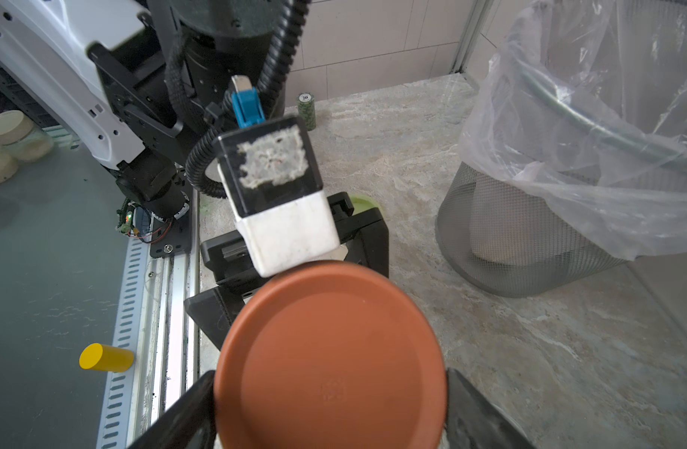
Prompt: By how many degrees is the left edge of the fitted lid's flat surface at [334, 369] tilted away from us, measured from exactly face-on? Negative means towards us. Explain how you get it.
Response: Normal (right, down, forward): x=0.08, y=-0.11, z=-0.99
Result: -2

